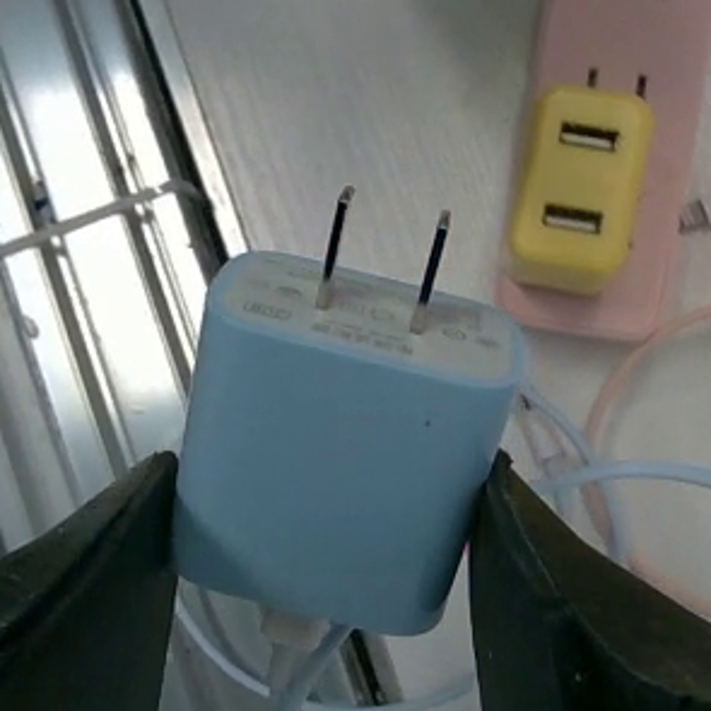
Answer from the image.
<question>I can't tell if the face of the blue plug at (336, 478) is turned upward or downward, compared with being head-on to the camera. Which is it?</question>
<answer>Down</answer>
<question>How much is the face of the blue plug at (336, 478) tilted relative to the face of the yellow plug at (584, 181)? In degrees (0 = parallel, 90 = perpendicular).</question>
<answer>22 degrees</answer>
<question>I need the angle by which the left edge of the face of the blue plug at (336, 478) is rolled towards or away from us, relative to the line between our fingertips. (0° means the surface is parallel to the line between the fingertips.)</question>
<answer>Away by 4 degrees</answer>
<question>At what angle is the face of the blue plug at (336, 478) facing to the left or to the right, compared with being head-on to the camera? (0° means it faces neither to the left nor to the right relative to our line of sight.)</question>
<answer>Left by 7 degrees</answer>
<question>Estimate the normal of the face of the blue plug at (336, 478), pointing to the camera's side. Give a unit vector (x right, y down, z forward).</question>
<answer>[-0.09, 0.34, -0.94]</answer>
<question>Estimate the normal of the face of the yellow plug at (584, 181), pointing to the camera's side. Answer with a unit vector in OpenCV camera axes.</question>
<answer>[-0.14, -0.03, -0.99]</answer>
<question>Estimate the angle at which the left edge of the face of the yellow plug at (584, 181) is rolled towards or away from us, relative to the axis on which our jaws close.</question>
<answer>Away by 7 degrees</answer>
